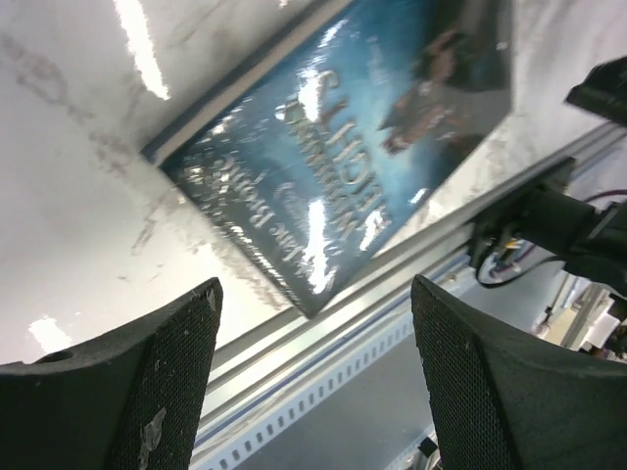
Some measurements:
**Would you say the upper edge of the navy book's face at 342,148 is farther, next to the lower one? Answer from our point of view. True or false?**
false

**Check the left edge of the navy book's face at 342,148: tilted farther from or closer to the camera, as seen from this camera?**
closer

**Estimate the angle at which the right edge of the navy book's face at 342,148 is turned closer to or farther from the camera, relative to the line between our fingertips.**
farther by 38°

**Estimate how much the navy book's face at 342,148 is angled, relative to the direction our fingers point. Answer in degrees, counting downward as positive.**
-15

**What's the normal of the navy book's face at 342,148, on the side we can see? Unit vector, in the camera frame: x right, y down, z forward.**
x=0.60, y=0.46, z=-0.65

